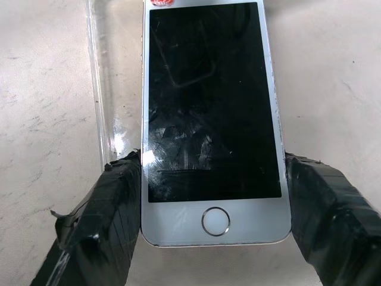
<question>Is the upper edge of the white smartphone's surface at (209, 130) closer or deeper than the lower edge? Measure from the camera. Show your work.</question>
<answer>Normal (right, down, forward): (-0.05, -0.23, -0.97)
Result: Deeper.</answer>
